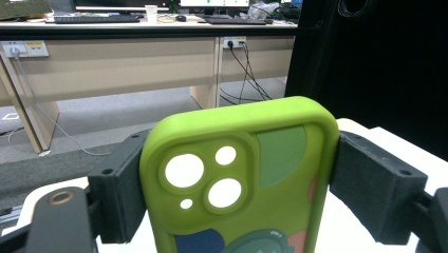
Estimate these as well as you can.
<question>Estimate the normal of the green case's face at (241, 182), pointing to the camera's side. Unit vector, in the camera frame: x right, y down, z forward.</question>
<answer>[0.22, 0.33, -0.92]</answer>
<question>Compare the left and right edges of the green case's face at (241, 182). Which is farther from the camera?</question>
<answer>right</answer>
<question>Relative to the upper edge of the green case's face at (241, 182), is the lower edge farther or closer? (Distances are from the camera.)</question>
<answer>farther</answer>
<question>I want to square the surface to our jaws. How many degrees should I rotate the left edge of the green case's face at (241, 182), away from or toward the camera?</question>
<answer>turn it away from the camera by 12 degrees</answer>
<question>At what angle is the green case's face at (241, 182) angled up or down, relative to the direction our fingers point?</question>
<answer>down by 1 degree</answer>
